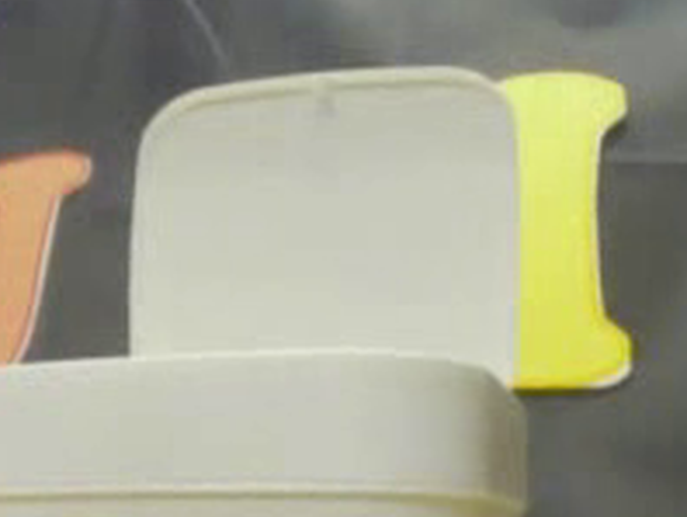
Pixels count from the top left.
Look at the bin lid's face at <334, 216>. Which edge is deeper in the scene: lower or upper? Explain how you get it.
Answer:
Normal (right, down, forward): x=-0.26, y=-0.19, z=-0.95
Result: The upper edge.
